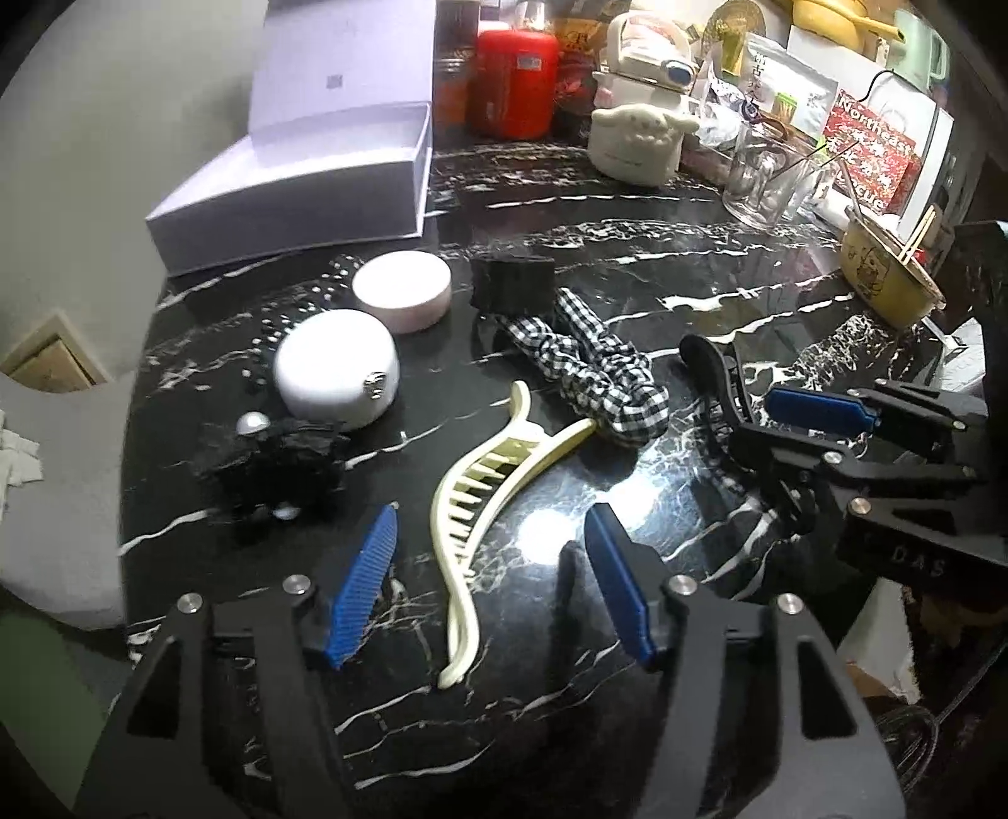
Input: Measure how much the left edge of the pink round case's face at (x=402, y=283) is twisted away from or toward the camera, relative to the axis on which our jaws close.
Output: 2 degrees toward the camera
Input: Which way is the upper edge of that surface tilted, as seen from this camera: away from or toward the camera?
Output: away from the camera
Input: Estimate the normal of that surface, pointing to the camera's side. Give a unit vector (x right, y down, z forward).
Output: (0.08, -0.55, -0.83)
